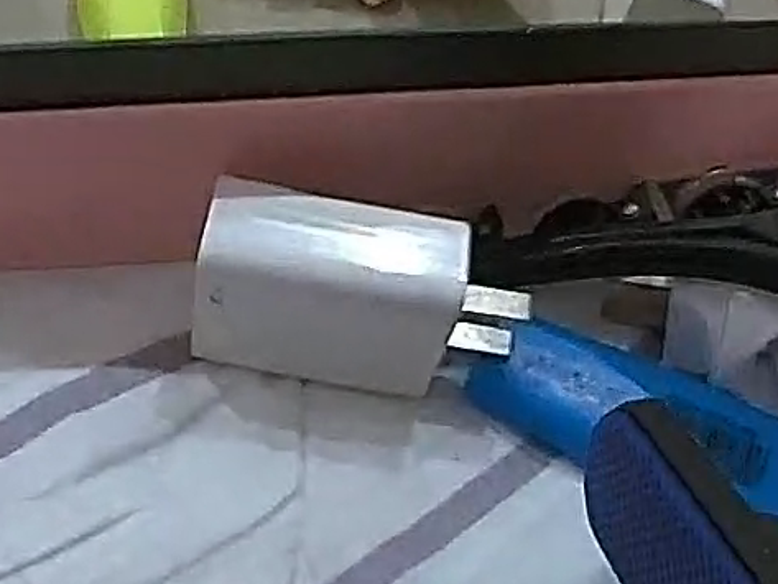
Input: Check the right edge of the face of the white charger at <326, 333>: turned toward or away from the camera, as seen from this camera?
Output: toward the camera
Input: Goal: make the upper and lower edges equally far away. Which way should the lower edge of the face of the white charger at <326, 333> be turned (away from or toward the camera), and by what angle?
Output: turn it 53 degrees toward the camera
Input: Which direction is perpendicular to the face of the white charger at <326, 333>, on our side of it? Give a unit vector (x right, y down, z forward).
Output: x=-0.12, y=0.77, z=-0.63
